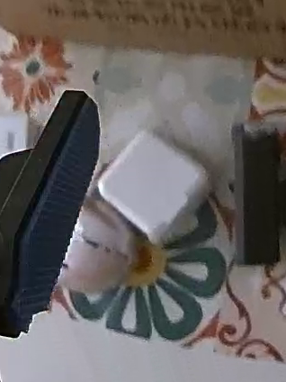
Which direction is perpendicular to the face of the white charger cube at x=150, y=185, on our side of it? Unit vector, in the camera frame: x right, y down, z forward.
(-0.30, -0.18, -0.94)

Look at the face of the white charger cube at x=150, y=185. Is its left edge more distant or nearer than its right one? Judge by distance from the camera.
More distant

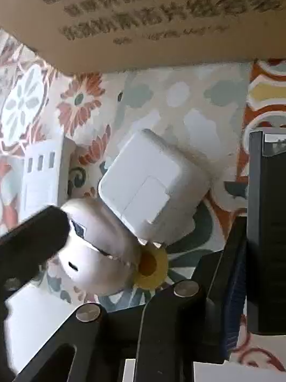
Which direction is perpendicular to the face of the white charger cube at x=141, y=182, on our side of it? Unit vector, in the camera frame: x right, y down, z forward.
(-0.57, -0.23, -0.79)

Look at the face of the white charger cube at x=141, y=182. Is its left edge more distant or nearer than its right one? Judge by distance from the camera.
More distant

